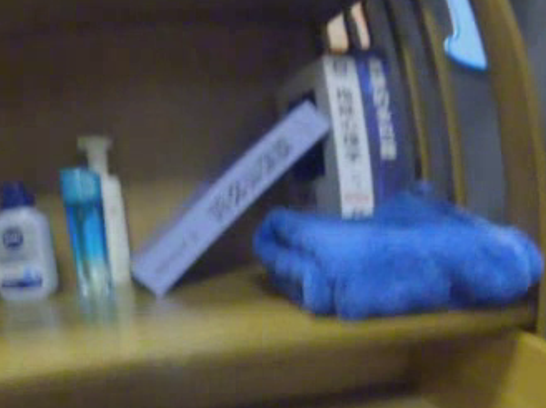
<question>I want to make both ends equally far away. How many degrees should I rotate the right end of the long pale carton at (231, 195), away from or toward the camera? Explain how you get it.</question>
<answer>Ends: right (323, 107); left (143, 286)
Axis, left to right (right, down, forward): (0.63, -0.74, 0.22)
Result: turn it 12° toward the camera</answer>
